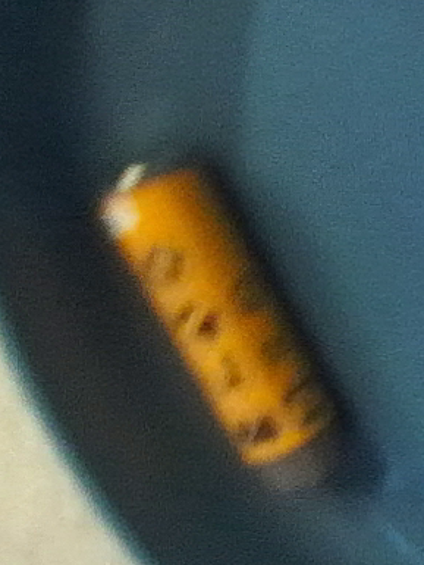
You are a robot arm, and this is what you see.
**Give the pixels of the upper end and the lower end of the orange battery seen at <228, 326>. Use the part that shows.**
<142, 164> and <310, 481>

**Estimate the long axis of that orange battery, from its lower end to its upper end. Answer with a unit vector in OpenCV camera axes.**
x=-0.43, y=-0.88, z=-0.21

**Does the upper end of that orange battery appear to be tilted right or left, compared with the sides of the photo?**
Left

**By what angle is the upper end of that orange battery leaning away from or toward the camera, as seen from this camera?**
14° toward

